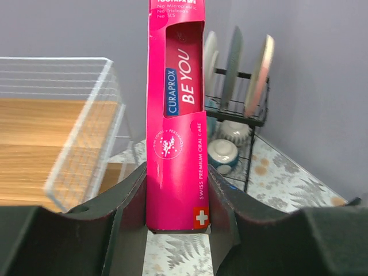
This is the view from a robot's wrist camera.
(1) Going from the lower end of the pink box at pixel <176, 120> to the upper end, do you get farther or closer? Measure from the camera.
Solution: Farther
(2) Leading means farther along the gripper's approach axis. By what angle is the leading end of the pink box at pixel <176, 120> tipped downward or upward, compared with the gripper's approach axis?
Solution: Up by 21 degrees
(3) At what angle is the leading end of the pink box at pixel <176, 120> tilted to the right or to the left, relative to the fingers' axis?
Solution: Left by 2 degrees
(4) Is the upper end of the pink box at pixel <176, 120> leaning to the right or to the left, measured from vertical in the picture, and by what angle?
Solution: Left by 1 degree
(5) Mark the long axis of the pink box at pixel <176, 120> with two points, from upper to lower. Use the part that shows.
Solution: <173, 0> and <178, 231>
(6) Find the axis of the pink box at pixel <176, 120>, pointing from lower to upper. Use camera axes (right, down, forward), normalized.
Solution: (-0.03, -0.94, 0.34)
